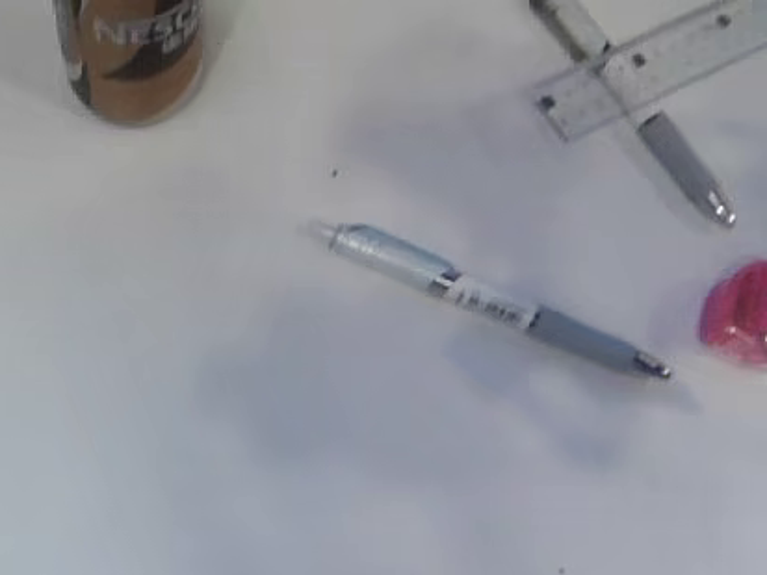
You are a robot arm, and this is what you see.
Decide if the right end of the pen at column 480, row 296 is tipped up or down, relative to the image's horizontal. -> Down.
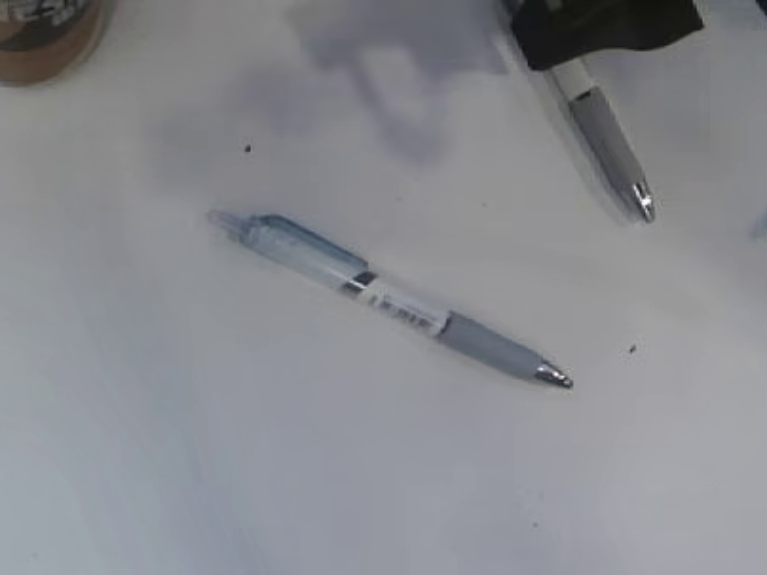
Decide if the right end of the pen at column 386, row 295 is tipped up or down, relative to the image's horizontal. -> Down.
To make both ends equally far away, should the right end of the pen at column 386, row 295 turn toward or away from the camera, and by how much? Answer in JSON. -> {"turn": "toward", "degrees": 9}
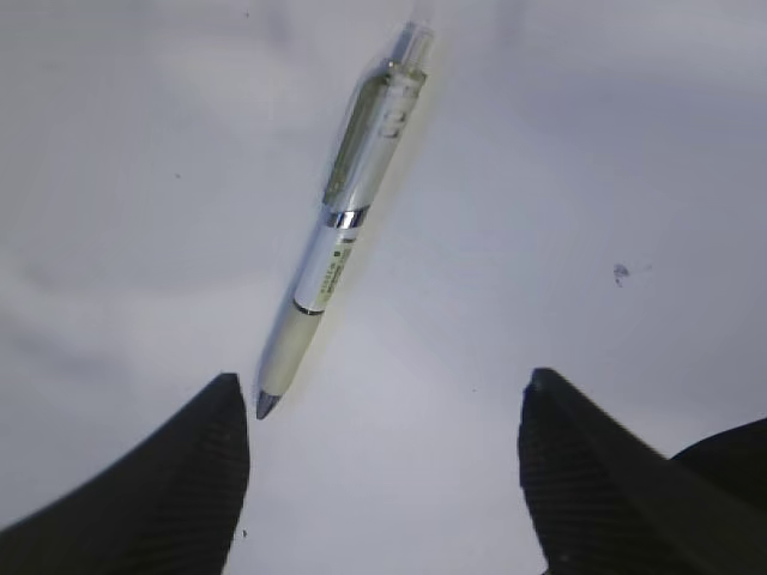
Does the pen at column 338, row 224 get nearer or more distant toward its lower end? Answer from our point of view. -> More distant.
